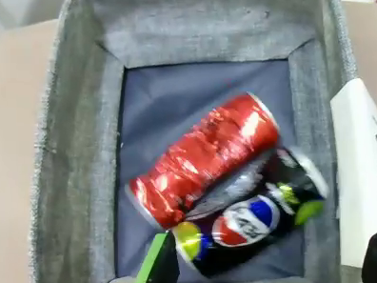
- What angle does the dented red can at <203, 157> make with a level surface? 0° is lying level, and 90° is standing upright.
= 1 degree
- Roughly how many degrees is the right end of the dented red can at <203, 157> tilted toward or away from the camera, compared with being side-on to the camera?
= away by 1 degree
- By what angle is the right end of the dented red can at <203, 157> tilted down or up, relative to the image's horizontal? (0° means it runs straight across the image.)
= up by 40 degrees
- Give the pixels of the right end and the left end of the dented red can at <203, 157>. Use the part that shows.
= <265, 106> and <141, 209>
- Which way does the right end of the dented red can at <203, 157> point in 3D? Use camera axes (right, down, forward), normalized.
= (0.77, -0.63, 0.02)
